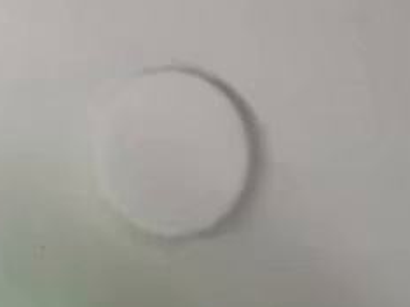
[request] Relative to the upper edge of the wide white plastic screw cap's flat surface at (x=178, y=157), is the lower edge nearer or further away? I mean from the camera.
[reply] nearer
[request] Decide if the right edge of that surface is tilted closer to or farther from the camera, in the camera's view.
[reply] farther
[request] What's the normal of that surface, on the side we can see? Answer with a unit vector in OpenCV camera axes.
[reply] [0.32, -0.21, -0.93]
